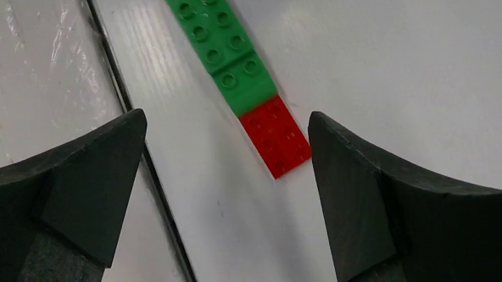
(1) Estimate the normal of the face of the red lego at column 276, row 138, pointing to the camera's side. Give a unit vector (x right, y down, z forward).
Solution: x=0.06, y=0.14, z=-0.99
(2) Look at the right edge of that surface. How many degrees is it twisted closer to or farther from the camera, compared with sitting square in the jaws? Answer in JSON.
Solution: {"direction": "farther", "degrees": 2}
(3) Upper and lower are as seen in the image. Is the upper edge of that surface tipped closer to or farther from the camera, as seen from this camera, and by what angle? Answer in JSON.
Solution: {"direction": "closer", "degrees": 8}
